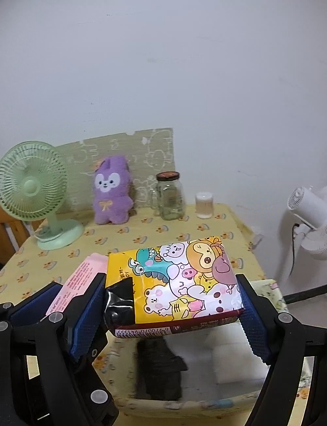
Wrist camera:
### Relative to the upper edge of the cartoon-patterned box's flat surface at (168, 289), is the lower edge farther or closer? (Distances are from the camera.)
closer

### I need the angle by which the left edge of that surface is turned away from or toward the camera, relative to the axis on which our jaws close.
6 degrees away

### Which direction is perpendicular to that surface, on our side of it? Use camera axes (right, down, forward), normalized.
[-0.12, -0.64, -0.75]

